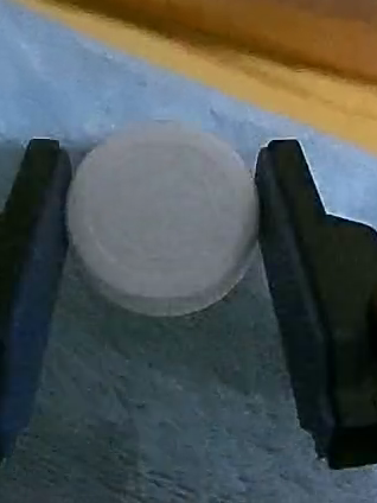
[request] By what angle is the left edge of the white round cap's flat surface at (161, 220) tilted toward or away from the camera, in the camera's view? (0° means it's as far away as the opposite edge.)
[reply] away by 1 deg
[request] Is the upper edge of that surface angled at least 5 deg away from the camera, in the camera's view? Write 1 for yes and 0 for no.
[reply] 1
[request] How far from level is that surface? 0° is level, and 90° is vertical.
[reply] 5 deg
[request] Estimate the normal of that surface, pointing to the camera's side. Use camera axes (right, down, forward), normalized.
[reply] (0.01, -0.20, -0.98)
